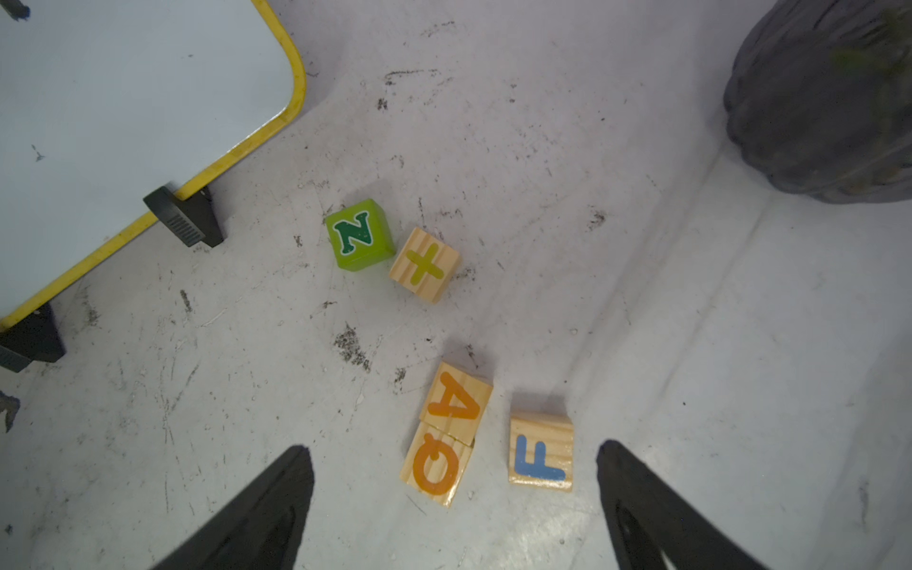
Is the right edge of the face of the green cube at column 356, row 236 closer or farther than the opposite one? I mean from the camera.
Closer.
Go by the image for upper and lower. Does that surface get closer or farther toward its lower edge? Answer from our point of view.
Closer.
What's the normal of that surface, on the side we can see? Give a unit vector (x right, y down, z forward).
(-0.11, -0.08, -0.99)
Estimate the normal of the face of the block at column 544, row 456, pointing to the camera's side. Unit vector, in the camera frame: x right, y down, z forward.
(-0.13, -0.11, -0.99)
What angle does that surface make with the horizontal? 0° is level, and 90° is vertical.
1 degree.
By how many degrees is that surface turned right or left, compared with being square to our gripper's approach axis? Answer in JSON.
{"direction": "left", "degrees": 10}
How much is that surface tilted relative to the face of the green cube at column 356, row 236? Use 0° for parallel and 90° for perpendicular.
2 degrees.
